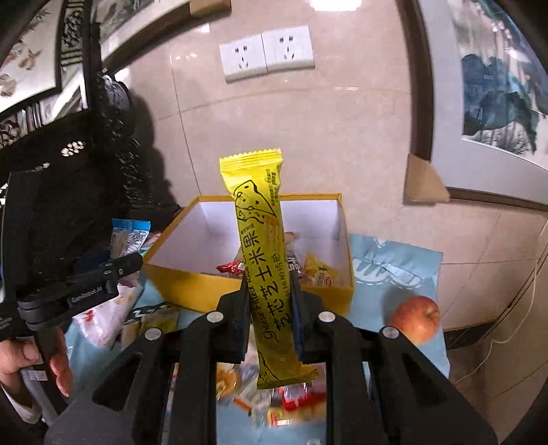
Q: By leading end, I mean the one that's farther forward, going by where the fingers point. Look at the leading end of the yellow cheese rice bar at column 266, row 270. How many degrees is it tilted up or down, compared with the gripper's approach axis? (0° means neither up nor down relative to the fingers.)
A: 72° up
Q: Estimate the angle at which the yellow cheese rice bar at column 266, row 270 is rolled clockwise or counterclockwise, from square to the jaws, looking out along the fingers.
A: 8° counterclockwise
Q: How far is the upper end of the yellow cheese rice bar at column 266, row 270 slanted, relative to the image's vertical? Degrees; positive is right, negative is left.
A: -8
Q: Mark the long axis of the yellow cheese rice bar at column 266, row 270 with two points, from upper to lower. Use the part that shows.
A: column 251, row 151 and column 283, row 387
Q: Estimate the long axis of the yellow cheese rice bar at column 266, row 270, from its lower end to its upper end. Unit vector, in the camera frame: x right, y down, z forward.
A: [-0.13, -0.99, 0.07]
